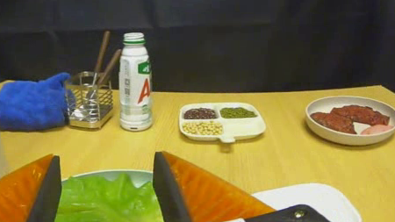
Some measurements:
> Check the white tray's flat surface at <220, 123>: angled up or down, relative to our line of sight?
up
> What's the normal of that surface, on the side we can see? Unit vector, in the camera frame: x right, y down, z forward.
x=0.04, y=-0.91, z=-0.42
